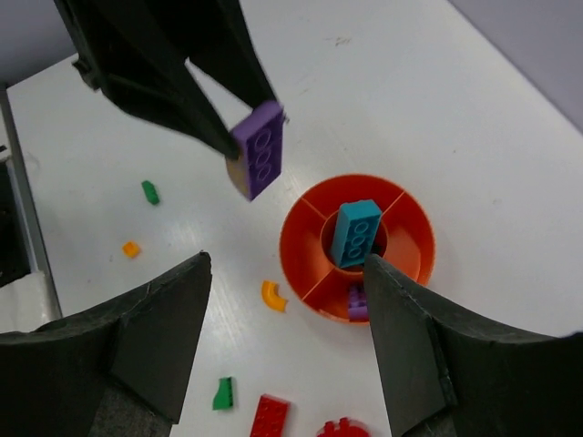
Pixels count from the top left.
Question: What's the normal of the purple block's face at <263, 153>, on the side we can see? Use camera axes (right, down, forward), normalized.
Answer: [0.74, 0.58, -0.36]

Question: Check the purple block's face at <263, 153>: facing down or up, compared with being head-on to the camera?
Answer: down

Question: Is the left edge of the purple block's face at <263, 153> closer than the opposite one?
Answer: yes

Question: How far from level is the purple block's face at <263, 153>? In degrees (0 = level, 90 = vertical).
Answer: 88 degrees

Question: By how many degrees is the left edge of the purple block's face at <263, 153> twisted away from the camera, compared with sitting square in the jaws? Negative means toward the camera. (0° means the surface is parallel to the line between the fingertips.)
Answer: -48

